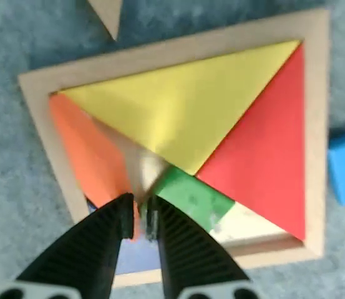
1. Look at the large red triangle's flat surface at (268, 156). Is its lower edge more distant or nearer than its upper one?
more distant
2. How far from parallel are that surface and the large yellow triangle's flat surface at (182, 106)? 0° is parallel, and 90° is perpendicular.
1°
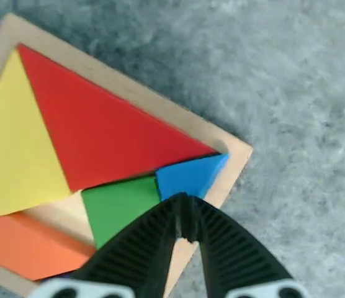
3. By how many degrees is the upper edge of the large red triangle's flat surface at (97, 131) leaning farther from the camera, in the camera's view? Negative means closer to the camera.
-7
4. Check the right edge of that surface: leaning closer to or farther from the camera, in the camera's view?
closer to the camera
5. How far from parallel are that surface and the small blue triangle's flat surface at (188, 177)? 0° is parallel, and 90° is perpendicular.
5°
